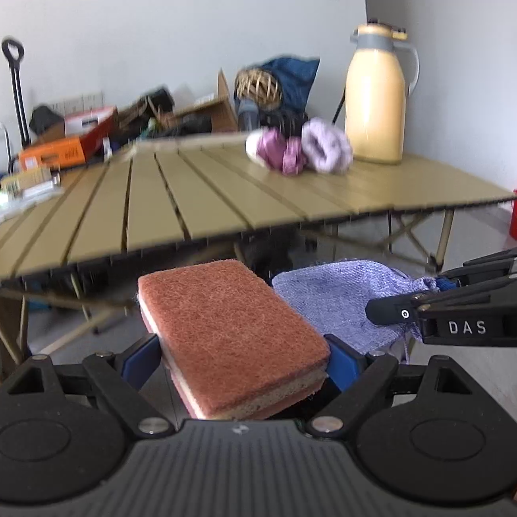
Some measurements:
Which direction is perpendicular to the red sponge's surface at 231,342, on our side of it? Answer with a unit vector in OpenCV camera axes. (0.06, -0.86, -0.50)
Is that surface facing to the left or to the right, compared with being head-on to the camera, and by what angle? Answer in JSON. {"direction": "right", "degrees": 1}
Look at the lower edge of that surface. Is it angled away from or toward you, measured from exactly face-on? Toward
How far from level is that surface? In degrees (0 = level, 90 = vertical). 4°
